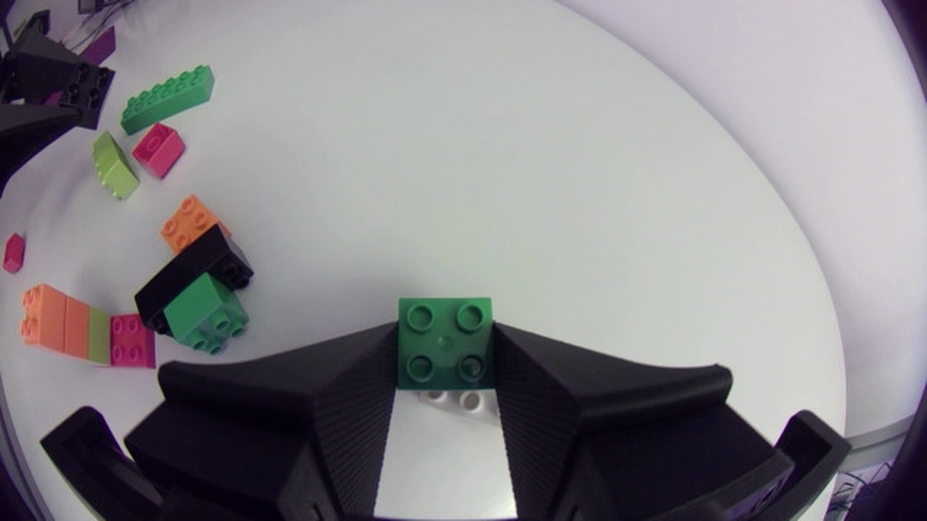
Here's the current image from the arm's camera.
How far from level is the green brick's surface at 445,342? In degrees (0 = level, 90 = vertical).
8 degrees

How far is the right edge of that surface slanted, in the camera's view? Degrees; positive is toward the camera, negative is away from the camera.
-1

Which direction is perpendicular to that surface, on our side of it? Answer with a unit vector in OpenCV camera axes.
[0.07, -0.31, -0.95]

